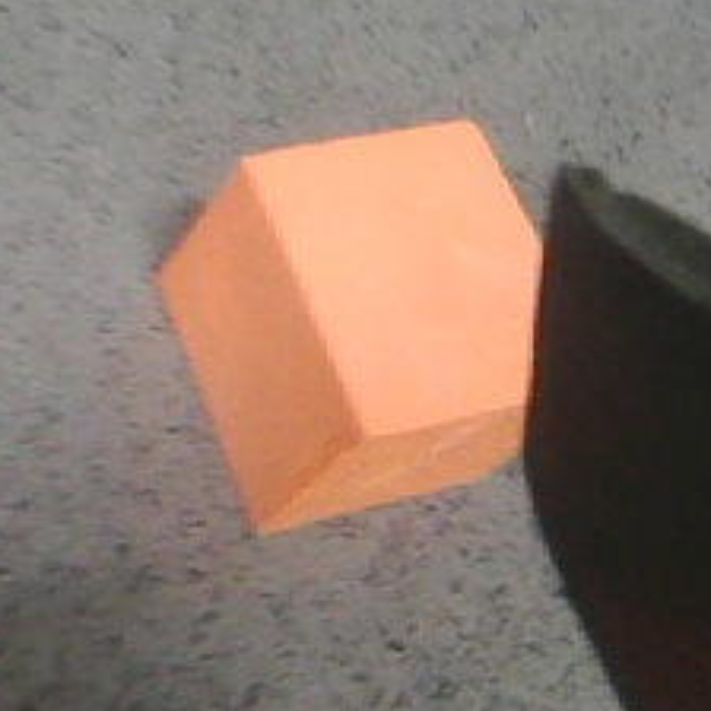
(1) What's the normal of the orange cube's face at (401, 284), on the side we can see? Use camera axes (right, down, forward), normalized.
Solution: x=0.40, y=-0.42, z=-0.81
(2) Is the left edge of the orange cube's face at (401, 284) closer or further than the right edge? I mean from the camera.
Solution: closer
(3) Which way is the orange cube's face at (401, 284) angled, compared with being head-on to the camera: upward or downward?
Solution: upward
